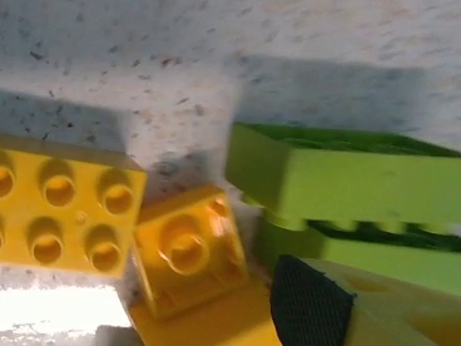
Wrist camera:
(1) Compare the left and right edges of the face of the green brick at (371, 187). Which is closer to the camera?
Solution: the left edge
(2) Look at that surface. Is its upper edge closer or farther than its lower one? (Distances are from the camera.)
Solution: closer
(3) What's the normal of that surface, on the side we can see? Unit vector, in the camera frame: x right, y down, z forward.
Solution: (0.46, 0.29, -0.84)
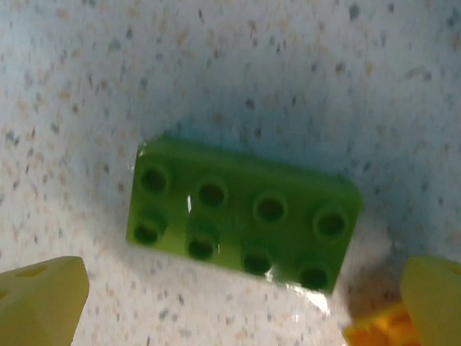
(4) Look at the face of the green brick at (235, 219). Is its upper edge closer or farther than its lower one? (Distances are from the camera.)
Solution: closer
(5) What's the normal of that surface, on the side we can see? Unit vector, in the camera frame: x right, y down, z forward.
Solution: (-0.15, 0.27, -0.95)
